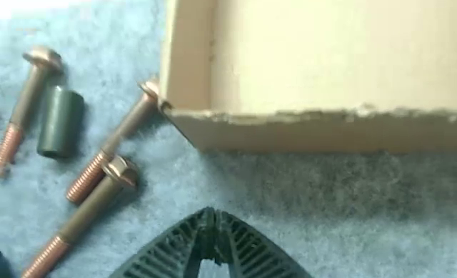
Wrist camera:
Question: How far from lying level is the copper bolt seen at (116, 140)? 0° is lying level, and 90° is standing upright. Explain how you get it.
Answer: Ends: lower (69, 200); upper (160, 85)
Axis, upper to lower (right, down, forward): [-0.61, 0.79, -0.06]
Up: [-0.17, -0.30, -0.94]
Result: 4 degrees

